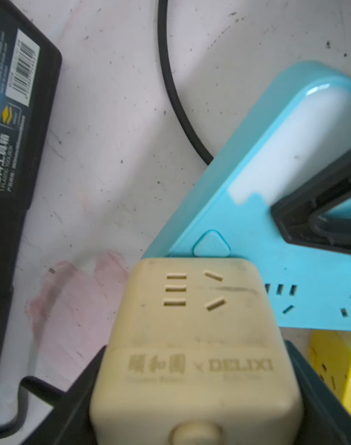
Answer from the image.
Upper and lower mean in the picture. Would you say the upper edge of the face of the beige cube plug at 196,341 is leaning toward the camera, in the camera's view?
Nope.
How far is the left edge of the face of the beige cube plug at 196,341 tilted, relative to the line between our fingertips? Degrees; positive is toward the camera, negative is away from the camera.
1
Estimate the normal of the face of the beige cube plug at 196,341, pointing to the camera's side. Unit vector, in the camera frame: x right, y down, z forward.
[-0.02, -0.87, -0.49]
